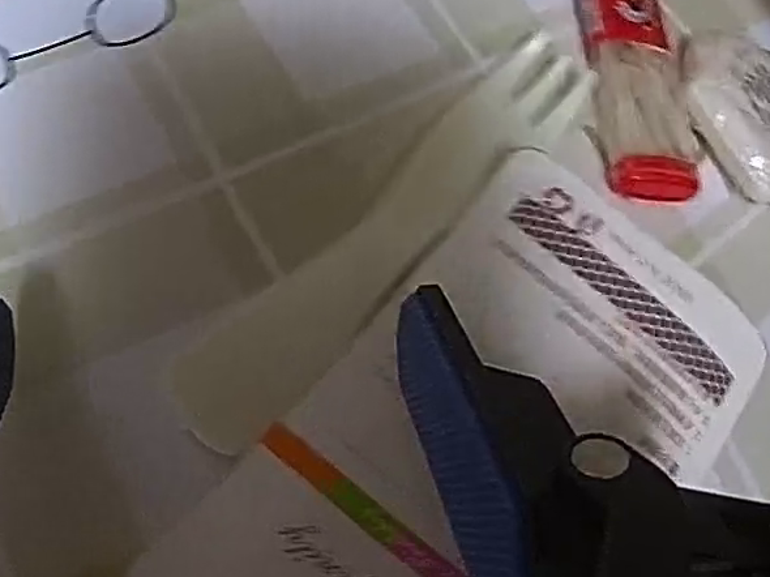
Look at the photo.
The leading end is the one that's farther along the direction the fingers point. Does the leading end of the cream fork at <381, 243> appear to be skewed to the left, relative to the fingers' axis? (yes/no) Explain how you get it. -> Ends: upper <559, 43>; lower <191, 430>
Axis, lower to upper (right, down, forward): [0.61, -0.66, 0.43]
Fingers: [-0.22, -0.49, 0.85]
Result: No.
